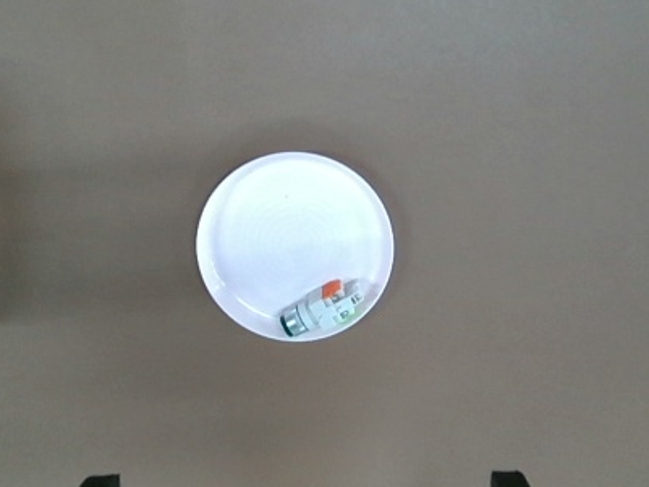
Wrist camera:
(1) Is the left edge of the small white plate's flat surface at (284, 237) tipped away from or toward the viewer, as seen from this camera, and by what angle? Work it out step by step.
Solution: Normal (right, down, forward): [0.00, 0.26, -0.96]
Result: Away by 4°
